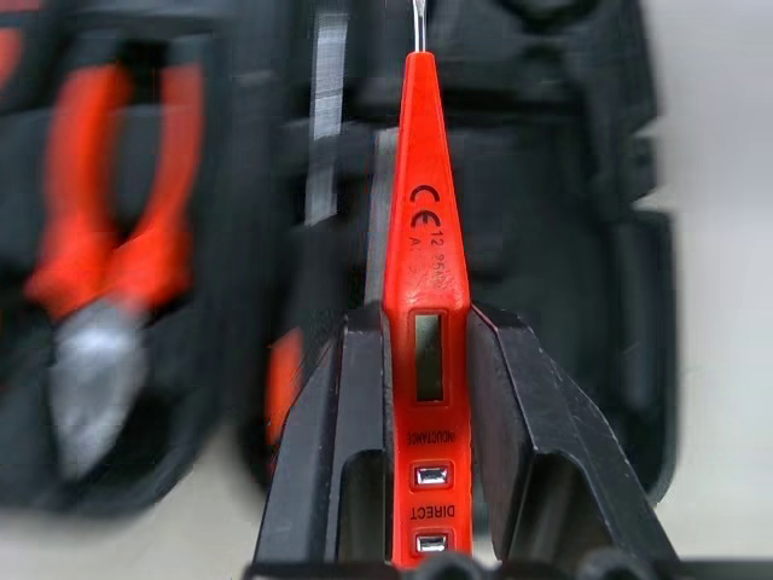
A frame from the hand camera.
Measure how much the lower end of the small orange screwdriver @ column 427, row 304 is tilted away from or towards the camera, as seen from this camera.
Towards by 3 degrees
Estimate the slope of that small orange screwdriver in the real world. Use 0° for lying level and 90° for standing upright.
7 degrees
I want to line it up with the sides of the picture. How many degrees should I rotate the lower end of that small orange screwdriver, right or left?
Turn it left by 2 degrees
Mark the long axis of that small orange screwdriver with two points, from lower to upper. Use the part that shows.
column 433, row 565 and column 418, row 50
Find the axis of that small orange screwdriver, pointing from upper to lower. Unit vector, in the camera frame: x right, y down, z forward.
x=0.02, y=1.00, z=-0.08
